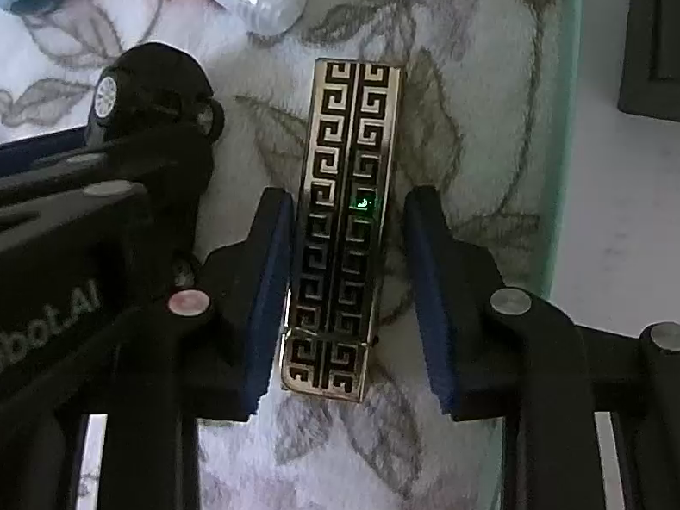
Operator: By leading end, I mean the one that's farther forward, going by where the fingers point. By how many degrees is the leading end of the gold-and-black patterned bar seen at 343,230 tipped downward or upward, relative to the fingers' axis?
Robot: Up by 67 degrees
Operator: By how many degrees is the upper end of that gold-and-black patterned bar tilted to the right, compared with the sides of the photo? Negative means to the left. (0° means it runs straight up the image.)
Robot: 7
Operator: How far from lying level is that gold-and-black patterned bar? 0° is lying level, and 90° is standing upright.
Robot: 4 degrees
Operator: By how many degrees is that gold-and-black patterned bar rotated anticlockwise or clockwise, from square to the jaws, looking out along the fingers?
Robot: Clockwise by 8 degrees
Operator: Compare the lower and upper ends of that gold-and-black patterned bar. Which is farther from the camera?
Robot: Lower
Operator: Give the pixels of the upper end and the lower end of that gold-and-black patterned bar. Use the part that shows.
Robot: 364,61 and 320,397
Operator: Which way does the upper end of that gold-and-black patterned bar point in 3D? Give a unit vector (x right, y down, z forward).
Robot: [0.12, -0.97, -0.22]
